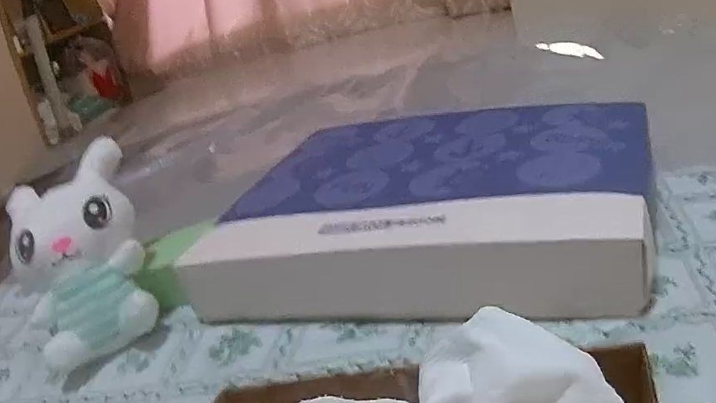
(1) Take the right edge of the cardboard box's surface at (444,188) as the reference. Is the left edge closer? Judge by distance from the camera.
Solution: nope
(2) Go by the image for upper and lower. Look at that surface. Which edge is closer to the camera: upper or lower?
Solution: the lower edge
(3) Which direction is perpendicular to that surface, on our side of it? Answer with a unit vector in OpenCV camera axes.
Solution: (-0.28, -0.88, -0.39)
